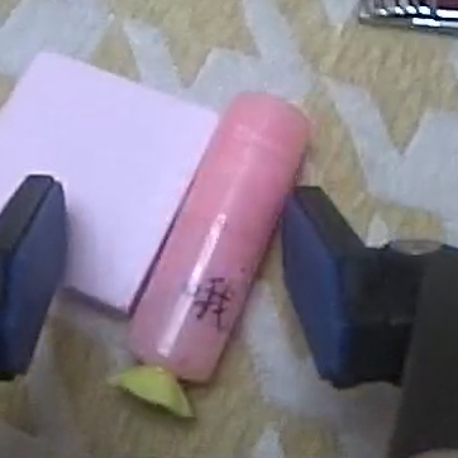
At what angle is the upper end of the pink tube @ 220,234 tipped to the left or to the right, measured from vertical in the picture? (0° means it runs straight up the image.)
right by 24°
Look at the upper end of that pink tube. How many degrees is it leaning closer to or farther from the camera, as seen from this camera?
farther by 9°
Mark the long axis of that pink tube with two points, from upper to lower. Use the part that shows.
279,99 and 159,369
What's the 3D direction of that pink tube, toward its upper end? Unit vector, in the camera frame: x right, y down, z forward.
x=0.39, y=-0.91, z=0.15
